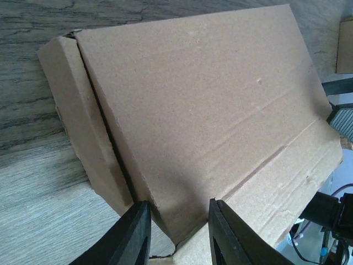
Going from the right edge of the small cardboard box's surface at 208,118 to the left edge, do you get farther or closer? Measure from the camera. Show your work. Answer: Normal (right, down, forward): x=0.53, y=-0.14, z=-0.84
Result: closer
